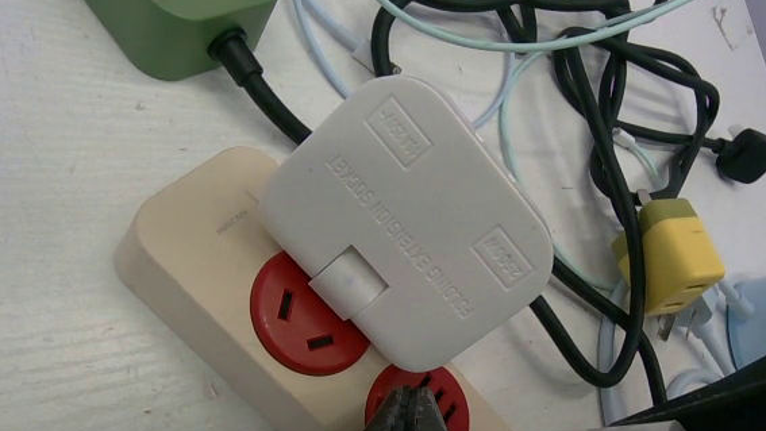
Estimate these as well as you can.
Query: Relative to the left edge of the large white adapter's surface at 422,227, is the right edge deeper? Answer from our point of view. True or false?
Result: False.
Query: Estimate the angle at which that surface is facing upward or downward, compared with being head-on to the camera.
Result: Down by 13 deg.
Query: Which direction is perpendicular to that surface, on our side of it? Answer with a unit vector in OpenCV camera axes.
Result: x=-0.21, y=0.21, z=-0.96
